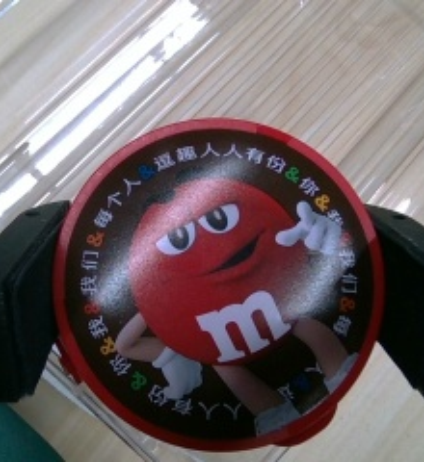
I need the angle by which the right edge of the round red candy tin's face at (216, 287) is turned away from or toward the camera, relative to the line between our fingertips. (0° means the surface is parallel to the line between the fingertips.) 1 degree away from the camera
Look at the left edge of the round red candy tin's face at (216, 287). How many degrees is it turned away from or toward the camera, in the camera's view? 5 degrees toward the camera
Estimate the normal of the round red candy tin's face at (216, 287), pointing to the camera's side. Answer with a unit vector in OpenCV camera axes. (0.08, -0.08, -0.99)
